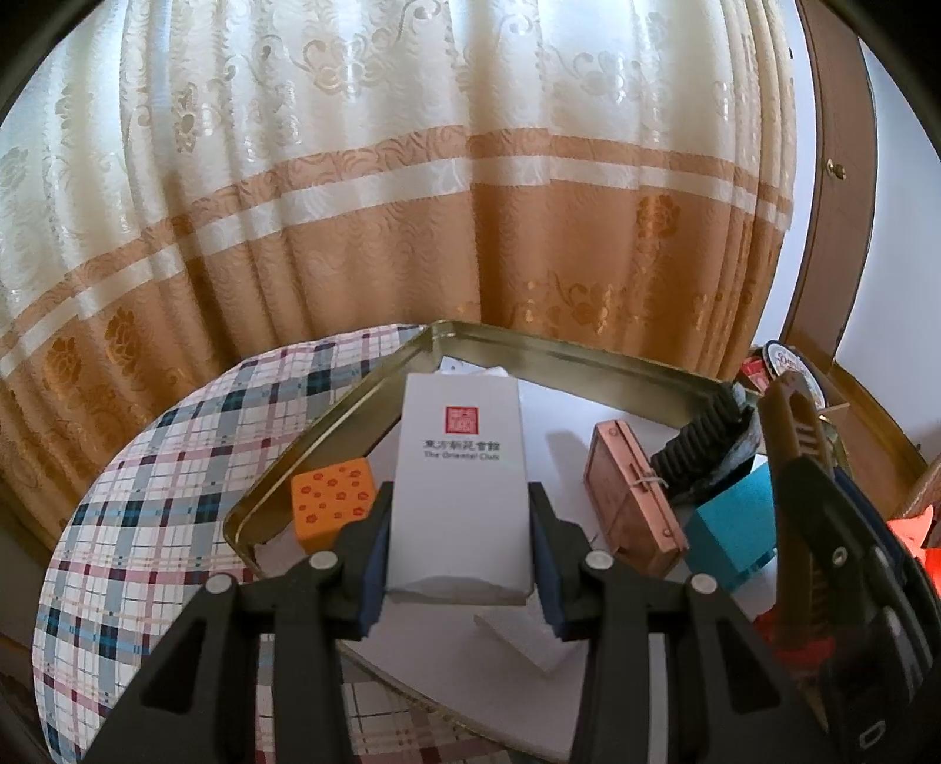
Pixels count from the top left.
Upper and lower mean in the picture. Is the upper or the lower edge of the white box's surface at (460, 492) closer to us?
The lower edge
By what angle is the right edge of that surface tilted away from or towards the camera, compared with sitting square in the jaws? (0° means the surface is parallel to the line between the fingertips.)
4° away from the camera
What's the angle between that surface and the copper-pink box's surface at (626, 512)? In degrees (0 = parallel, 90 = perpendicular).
84°
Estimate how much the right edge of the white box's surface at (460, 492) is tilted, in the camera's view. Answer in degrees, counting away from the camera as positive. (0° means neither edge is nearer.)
5
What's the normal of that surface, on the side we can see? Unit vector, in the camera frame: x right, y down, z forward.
[0.10, -0.63, -0.77]
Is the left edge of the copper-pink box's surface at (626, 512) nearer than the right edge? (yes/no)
No
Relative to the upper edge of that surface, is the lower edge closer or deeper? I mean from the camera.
Deeper
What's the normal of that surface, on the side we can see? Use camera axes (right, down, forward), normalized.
[-0.99, 0.12, -0.09]
